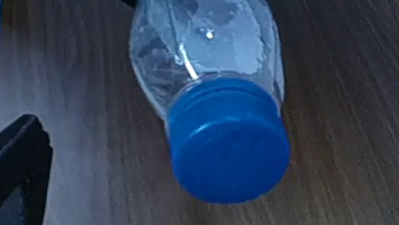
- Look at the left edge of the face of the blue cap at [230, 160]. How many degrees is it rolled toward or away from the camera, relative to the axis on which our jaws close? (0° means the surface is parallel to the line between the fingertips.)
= Toward by 7°
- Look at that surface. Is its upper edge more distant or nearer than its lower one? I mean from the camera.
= Nearer
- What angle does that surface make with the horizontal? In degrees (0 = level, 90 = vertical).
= 53°
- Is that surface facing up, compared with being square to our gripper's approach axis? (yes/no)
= Yes
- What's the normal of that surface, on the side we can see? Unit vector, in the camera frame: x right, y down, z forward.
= [0.05, 0.54, -0.84]
